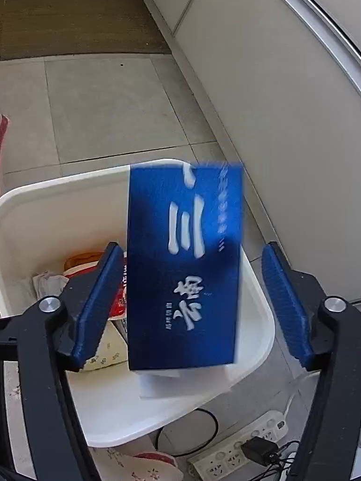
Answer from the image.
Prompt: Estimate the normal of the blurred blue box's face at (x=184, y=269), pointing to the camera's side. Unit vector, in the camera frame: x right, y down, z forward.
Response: [0.11, 0.09, -0.99]

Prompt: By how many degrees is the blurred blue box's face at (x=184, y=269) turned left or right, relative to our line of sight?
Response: 7° right

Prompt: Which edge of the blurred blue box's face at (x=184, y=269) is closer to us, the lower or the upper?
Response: the upper edge

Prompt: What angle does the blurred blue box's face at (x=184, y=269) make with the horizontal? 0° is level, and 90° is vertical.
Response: 26°

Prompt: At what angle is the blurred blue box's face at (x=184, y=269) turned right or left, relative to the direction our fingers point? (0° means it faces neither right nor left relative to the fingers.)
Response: 9° right

